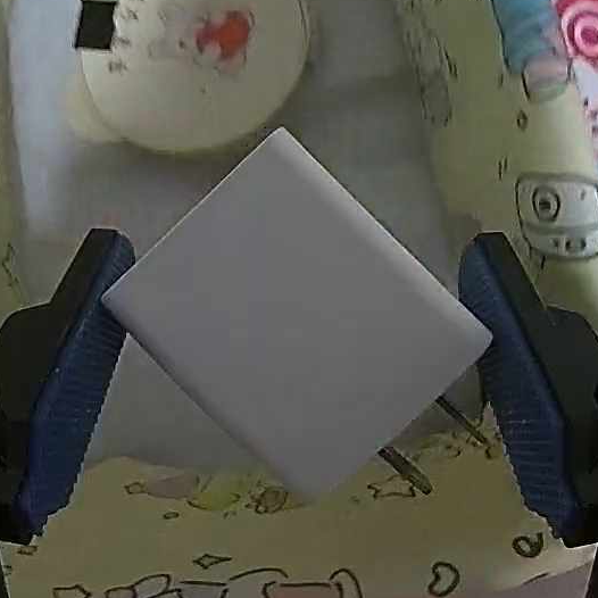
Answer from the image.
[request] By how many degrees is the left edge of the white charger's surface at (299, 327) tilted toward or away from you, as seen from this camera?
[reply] 3 degrees away
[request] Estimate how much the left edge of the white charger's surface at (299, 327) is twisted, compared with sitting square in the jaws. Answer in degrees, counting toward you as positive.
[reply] -3
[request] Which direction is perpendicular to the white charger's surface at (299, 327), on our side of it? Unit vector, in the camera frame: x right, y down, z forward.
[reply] [-0.05, 0.07, -1.00]
